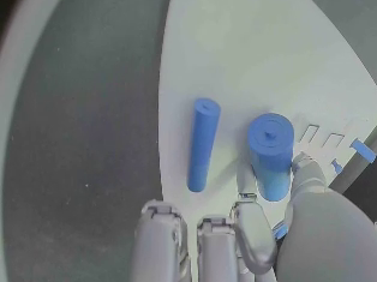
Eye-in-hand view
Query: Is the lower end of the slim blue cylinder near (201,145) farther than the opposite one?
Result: Yes
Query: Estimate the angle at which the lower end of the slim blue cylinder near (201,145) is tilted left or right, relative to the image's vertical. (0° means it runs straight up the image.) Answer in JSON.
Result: {"direction": "left", "degrees": 7}
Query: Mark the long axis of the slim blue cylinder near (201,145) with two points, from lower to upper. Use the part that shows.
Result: (196,192) and (208,99)
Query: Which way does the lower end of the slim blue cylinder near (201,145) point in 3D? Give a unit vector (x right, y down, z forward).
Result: [-0.07, 0.79, 0.61]
